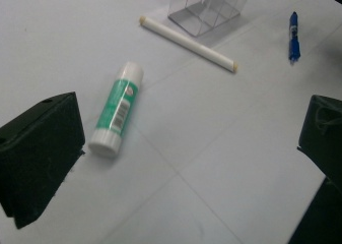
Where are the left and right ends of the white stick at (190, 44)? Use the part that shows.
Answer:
(140, 18) and (237, 68)
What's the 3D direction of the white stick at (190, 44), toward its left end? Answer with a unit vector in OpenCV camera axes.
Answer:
[-0.87, -0.48, 0.12]
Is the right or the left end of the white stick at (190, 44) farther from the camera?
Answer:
Left.
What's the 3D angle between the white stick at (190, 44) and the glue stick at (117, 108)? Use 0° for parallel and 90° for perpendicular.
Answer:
71°.
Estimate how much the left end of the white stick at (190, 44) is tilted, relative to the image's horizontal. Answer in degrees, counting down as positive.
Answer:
-27
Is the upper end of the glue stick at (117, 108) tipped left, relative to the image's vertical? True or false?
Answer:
False.
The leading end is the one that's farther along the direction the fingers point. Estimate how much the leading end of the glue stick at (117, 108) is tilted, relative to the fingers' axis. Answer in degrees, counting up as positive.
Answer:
39
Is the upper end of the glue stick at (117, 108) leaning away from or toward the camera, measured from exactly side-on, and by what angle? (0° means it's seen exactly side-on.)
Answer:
Away by 34°.
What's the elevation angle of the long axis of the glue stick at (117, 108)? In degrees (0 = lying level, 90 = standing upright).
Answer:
1°.
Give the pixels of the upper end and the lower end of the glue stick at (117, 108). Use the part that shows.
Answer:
(134, 63) and (100, 154)
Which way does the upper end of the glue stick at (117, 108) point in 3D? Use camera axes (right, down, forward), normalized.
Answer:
[0.17, -0.83, 0.54]
